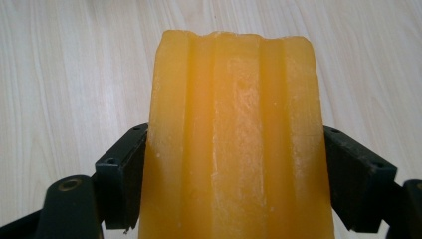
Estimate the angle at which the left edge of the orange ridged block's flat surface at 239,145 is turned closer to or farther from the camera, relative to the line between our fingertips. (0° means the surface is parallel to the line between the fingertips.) 1° farther from the camera
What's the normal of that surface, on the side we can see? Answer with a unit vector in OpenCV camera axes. (0.00, -0.20, -0.98)
